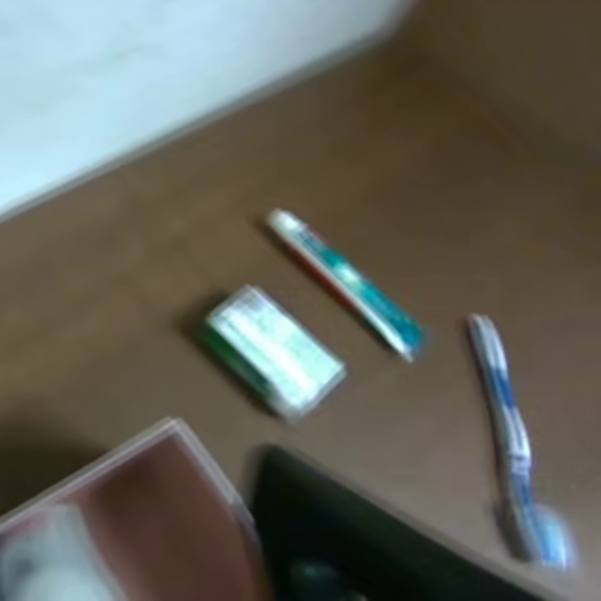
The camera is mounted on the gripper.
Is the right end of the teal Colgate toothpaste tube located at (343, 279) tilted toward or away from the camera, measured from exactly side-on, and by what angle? 1° away from the camera.
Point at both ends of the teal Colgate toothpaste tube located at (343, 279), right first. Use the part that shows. (423, 351) and (271, 214)
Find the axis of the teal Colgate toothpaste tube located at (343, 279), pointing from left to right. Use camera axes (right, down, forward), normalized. (0.69, 0.72, -0.01)
